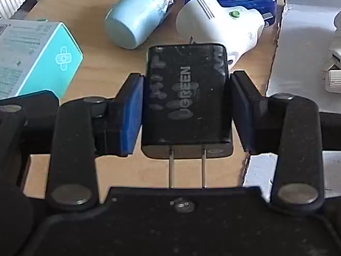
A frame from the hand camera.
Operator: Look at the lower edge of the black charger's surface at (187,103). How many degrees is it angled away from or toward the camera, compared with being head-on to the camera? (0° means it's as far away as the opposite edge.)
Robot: 28 degrees toward the camera.
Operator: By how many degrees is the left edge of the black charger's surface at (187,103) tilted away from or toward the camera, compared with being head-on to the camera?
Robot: 6 degrees away from the camera.
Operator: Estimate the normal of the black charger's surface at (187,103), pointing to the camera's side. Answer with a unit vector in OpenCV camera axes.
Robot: x=-0.12, y=-0.42, z=-0.90
